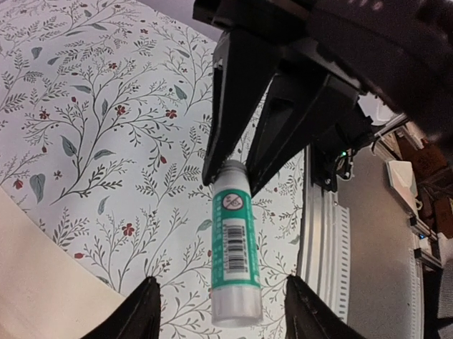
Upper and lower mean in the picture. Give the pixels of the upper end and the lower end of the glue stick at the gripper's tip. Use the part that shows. (229,160) and (238,327)
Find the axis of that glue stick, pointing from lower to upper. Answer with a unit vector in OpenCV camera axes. [-0.03, -0.67, 0.74]
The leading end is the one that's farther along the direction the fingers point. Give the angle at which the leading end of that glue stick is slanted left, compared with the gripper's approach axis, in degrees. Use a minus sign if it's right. 1
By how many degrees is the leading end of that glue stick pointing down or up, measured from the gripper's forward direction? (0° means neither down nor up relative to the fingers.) Up by 16 degrees.
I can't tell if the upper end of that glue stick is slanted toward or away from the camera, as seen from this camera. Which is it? Away.
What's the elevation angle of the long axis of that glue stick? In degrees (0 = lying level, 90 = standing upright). 17 degrees.
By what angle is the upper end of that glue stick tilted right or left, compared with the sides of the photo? Left by 3 degrees.
